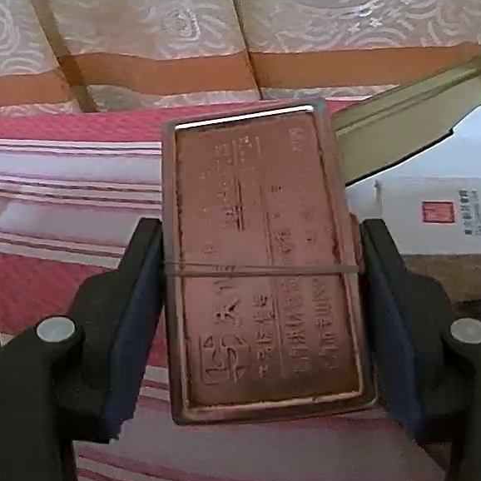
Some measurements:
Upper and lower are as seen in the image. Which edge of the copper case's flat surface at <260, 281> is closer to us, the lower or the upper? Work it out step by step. Normal (right, down, forward): (-0.12, -0.36, -0.93)
Result: lower
